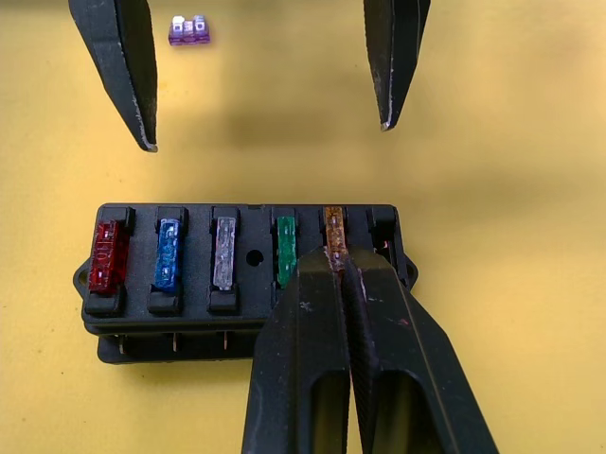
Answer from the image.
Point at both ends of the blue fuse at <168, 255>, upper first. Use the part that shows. <171, 219> and <164, 292>
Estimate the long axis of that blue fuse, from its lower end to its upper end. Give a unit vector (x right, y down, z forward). [-0.07, -0.90, 0.43]
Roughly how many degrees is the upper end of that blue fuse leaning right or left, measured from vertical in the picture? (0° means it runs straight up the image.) 5° right
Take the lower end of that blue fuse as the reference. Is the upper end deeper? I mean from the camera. Yes
